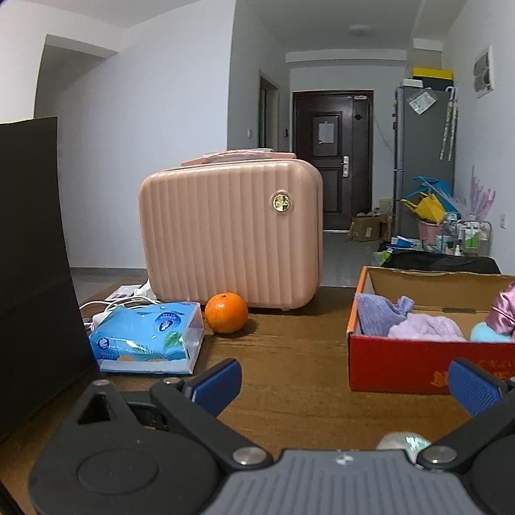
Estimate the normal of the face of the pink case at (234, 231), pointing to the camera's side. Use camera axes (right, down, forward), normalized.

[-0.28, 0.27, -0.92]

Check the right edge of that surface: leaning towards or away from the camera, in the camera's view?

towards the camera

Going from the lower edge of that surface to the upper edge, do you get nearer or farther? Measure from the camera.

nearer

